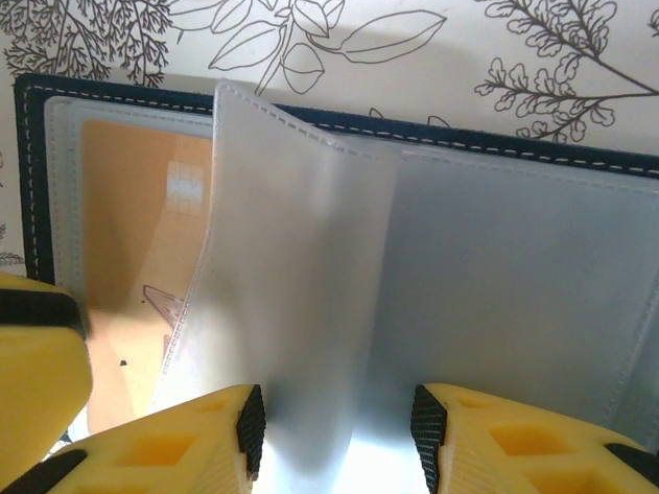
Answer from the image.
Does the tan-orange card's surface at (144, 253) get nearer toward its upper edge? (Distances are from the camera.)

yes

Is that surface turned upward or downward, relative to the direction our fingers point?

up

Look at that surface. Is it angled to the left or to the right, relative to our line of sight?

left

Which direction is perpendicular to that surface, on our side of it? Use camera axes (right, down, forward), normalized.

[-0.26, 0.22, -0.94]

